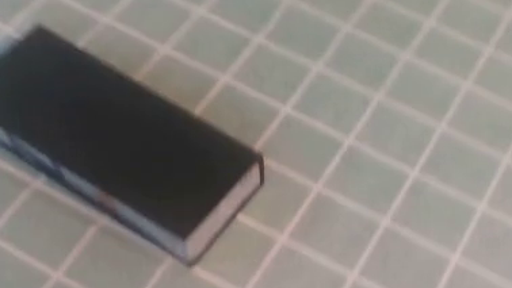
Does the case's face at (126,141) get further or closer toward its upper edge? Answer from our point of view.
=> Further.
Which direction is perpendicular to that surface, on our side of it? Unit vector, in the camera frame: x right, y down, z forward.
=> x=-0.05, y=-0.52, z=-0.86
